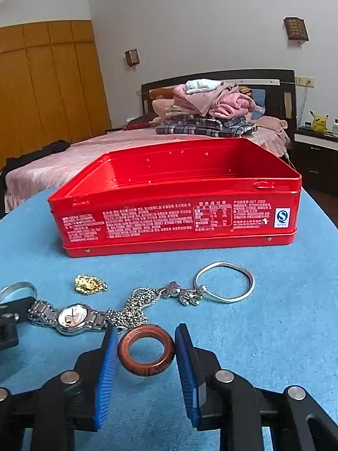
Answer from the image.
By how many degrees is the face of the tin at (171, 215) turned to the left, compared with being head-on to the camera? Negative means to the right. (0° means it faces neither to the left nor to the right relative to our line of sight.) 3
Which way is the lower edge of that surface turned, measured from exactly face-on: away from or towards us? away
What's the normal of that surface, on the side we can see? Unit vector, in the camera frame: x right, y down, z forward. [-0.05, 0.46, -0.88]
